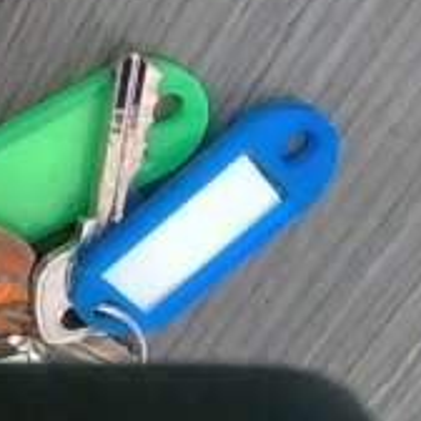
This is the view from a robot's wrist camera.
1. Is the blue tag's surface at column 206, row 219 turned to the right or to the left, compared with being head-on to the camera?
Right.
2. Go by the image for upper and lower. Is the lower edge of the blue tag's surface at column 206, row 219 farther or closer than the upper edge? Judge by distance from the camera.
Farther.
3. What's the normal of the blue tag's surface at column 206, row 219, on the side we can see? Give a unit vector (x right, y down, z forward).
x=0.48, y=0.51, z=-0.71
